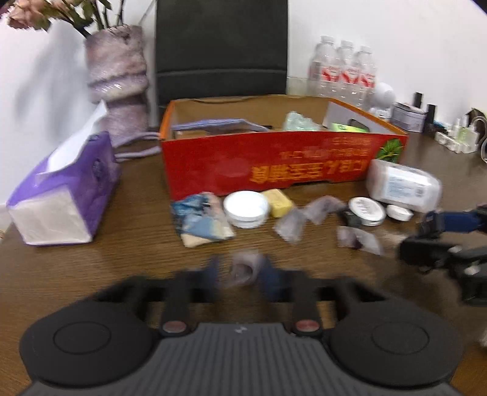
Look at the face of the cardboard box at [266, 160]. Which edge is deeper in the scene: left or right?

Right

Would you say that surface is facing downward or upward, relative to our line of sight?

Down

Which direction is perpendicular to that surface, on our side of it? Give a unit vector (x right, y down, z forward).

[0.23, 0.59, -0.77]

